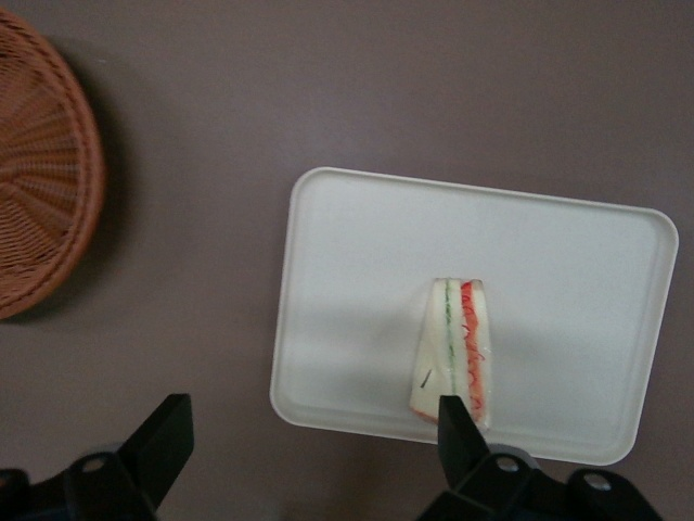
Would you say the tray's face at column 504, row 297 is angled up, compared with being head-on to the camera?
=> No.
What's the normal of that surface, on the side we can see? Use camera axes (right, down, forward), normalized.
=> x=-0.04, y=0.09, z=-0.99
